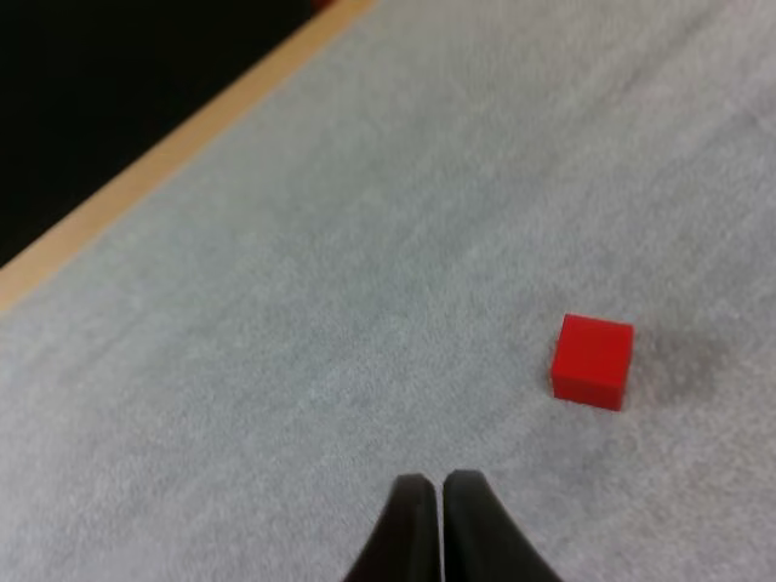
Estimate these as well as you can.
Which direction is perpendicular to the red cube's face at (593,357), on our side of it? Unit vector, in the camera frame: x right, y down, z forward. (-0.34, -0.40, -0.85)
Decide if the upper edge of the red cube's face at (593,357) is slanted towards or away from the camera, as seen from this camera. Away from the camera.
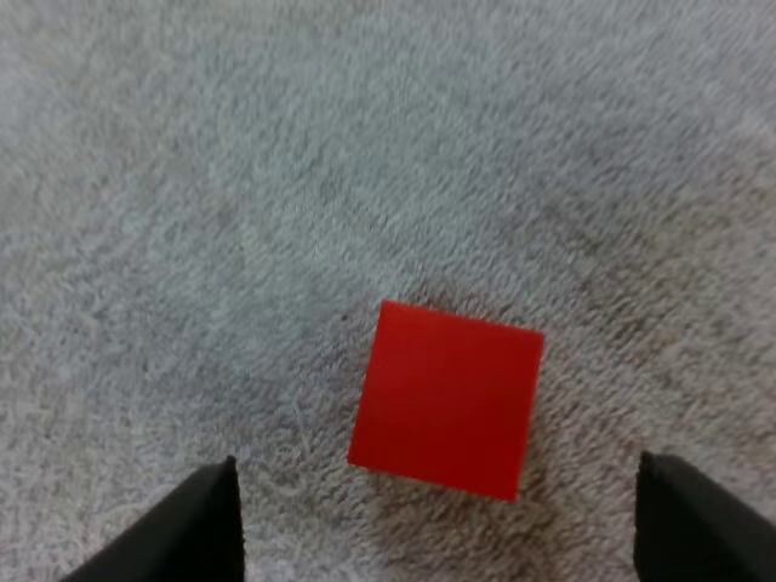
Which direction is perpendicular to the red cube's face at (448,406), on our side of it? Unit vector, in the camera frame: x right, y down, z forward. (-0.10, -0.20, -0.98)
